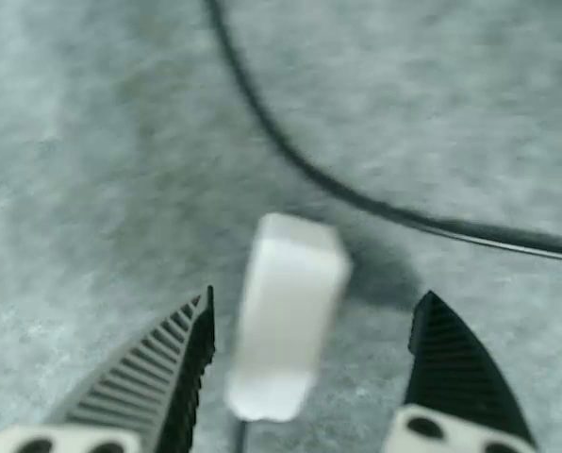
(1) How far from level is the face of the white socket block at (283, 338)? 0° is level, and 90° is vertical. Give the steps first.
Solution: Normal (right, down, forward): x=-0.08, y=0.25, z=-0.96
Up: x=-0.10, y=0.23, z=-0.97
Result: 2°.
